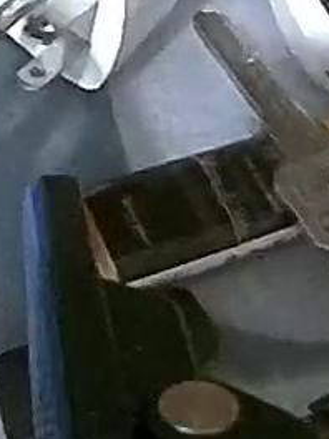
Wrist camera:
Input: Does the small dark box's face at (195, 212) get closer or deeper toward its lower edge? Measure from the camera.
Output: closer
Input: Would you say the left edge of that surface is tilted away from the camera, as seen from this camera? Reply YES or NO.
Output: NO
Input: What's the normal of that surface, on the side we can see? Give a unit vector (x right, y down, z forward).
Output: (0.28, -0.46, -0.84)
